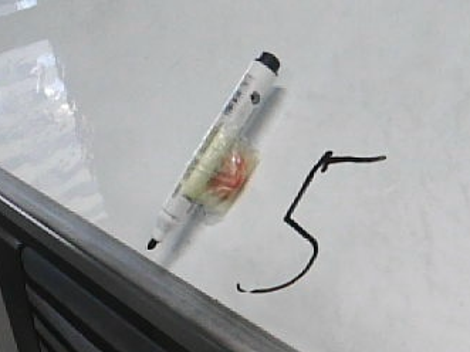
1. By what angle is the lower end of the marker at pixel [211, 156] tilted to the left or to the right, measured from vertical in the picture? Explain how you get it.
Ends: lower [151, 251]; upper [273, 55]
Result: 32 deg left.
